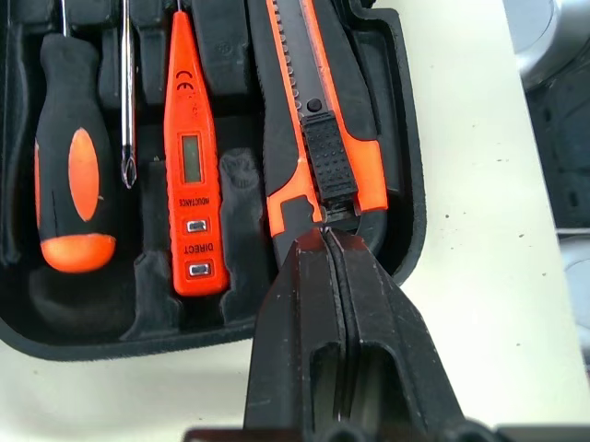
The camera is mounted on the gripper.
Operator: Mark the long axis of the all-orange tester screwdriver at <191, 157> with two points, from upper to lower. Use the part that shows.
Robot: <180, 0> and <201, 295>
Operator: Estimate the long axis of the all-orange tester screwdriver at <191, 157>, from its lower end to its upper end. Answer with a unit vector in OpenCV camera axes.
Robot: [-0.13, -0.97, 0.22]
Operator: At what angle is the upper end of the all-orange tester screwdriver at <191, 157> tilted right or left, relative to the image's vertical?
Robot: 4° left
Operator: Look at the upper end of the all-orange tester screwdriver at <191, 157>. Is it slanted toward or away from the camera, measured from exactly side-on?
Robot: away
